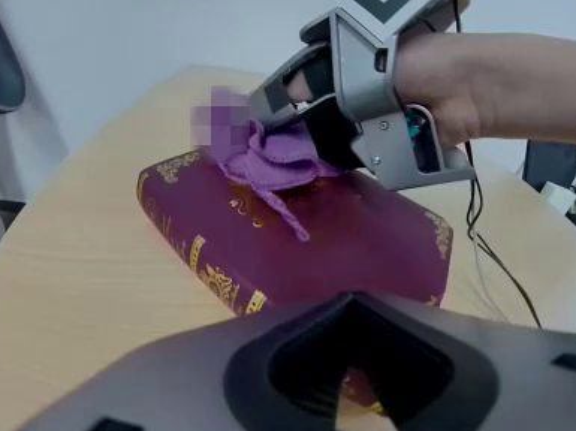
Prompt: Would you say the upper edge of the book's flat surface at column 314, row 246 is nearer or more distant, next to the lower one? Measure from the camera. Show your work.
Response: Normal (right, down, forward): (0.06, -0.69, -0.72)
Result: More distant.

